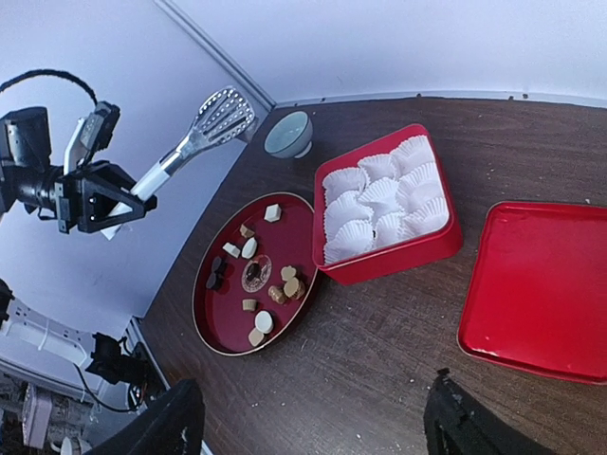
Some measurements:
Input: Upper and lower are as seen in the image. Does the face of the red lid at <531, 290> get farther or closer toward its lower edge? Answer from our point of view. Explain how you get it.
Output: Normal (right, down, forward): (-0.59, -0.47, -0.66)
Result: closer
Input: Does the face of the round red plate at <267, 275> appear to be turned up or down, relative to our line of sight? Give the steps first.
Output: Normal (right, down, forward): (-0.59, -0.47, -0.66)
Result: up
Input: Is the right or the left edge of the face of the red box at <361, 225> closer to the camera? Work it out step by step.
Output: Normal (right, down, forward): (-0.56, -0.46, -0.68)
Result: the right edge
